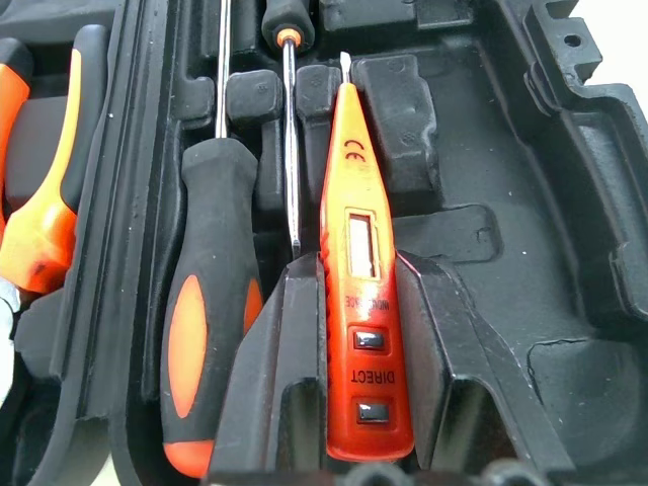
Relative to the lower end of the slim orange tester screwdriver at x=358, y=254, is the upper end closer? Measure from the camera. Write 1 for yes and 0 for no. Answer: 0
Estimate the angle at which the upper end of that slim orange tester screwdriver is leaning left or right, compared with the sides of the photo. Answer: 4° left
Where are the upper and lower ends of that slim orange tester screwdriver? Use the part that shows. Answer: x=344, y=52 and x=372, y=460
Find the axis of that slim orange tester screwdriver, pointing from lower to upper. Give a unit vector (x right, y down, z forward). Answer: [-0.02, -0.87, 0.50]
